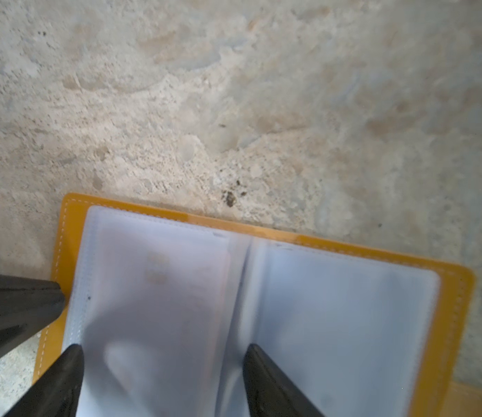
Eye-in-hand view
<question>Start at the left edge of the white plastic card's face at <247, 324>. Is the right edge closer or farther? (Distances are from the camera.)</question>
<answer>farther</answer>
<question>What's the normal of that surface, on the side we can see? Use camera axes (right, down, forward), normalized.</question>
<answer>x=0.23, y=-0.08, z=-0.97</answer>
